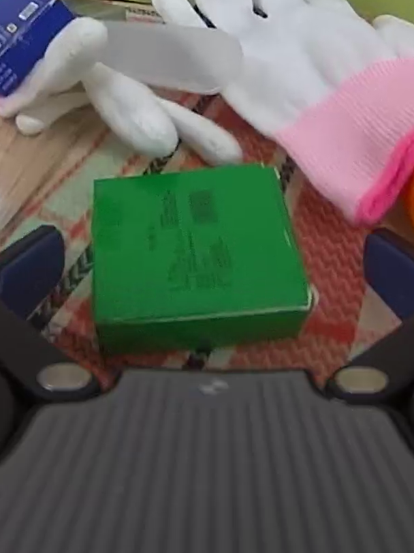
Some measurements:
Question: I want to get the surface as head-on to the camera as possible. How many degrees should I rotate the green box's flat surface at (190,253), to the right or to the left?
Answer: Turn it 2 deg to the right.

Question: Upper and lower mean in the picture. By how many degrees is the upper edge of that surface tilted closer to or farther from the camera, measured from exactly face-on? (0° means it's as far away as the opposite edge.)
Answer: 38 deg farther from the camera.

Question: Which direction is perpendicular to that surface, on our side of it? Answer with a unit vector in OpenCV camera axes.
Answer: x=0.00, y=-0.58, z=-0.81

